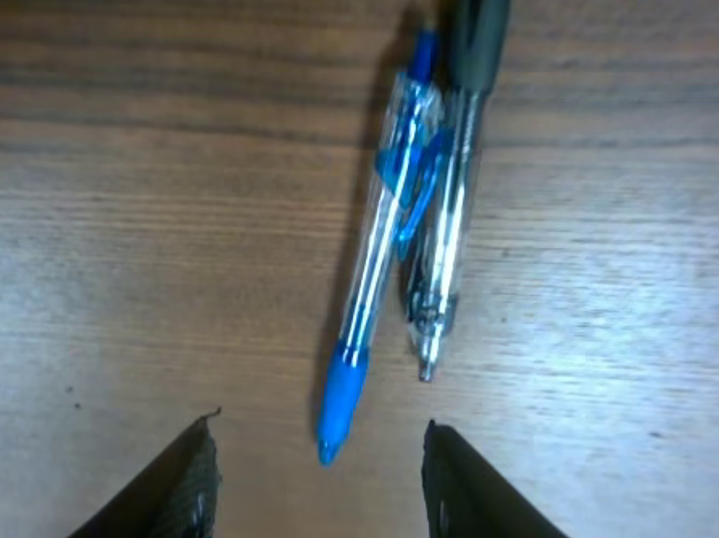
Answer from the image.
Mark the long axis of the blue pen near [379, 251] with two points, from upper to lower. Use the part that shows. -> [439, 32] and [321, 463]
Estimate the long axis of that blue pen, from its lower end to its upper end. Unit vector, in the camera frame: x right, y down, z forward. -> [0.22, -0.84, -0.49]
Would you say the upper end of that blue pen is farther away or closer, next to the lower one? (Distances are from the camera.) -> Closer
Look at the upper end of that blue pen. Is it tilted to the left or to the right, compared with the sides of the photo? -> Right
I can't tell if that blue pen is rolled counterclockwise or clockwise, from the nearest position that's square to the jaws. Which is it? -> CW
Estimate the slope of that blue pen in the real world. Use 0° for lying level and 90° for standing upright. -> 0 deg
